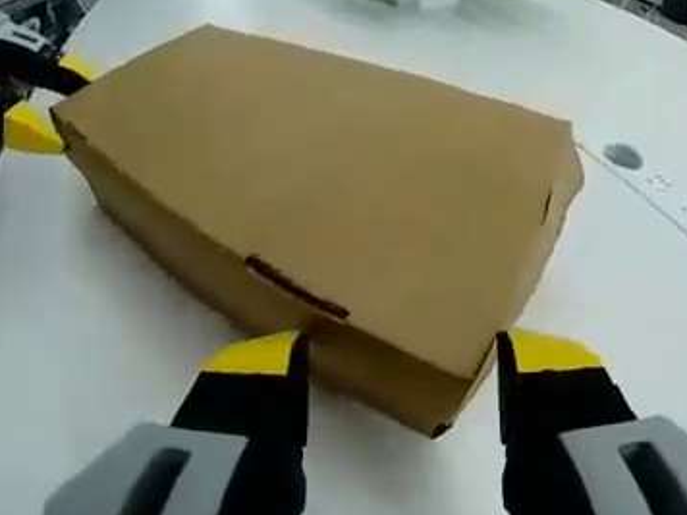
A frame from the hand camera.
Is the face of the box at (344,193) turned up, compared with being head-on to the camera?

yep

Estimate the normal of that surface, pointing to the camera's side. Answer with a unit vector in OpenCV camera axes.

(-0.07, -0.61, -0.79)

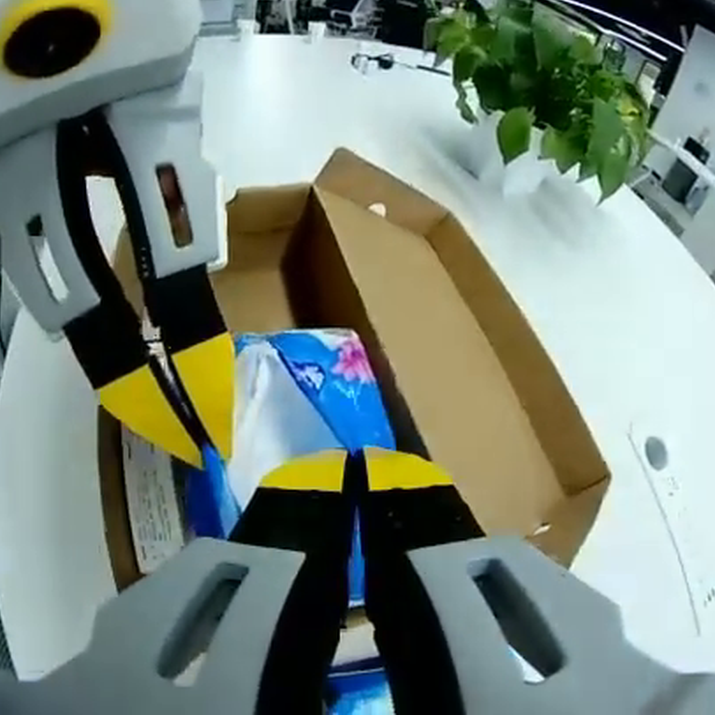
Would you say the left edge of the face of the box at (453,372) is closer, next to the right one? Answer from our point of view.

yep

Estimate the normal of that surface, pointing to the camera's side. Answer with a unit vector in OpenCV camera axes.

(0.62, -0.53, -0.58)

